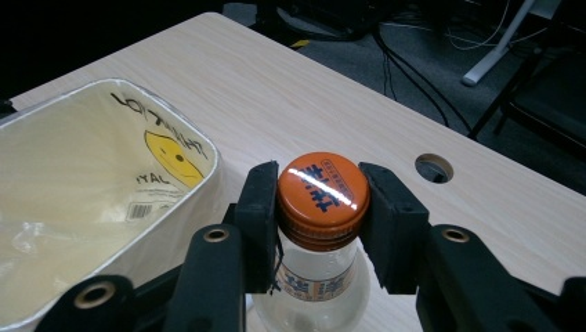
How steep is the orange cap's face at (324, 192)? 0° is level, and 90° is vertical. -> 7°
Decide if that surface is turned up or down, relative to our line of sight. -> up
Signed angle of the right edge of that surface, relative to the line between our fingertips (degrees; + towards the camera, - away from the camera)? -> 0
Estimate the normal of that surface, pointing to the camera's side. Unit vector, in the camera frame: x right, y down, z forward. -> (0.02, -0.70, -0.72)
